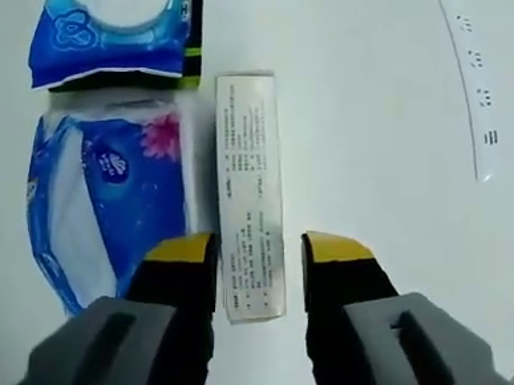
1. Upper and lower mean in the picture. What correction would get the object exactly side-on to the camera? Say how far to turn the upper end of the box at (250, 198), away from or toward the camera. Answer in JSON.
{"turn": "away", "degrees": 7}
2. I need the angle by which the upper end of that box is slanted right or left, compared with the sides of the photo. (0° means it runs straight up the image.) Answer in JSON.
{"direction": "left", "degrees": 3}
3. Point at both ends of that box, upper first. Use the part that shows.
(243, 74) and (258, 321)
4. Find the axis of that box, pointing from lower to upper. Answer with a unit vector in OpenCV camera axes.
x=-0.06, y=-1.00, z=-0.08
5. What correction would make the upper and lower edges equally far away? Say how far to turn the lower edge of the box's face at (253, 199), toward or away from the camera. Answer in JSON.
{"turn": "toward", "degrees": 6}
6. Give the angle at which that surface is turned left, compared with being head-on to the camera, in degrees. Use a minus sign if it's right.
-6
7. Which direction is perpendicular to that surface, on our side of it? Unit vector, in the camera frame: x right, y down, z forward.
x=0.12, y=0.07, z=-0.99
